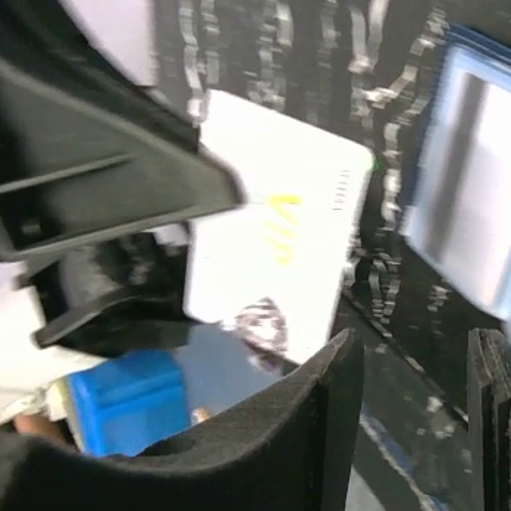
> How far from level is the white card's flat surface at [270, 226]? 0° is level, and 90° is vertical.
36°.
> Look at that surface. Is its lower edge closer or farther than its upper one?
Farther.
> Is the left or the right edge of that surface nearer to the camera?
The right edge.
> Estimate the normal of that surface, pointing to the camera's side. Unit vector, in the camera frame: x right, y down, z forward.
[-0.51, 0.37, -0.78]
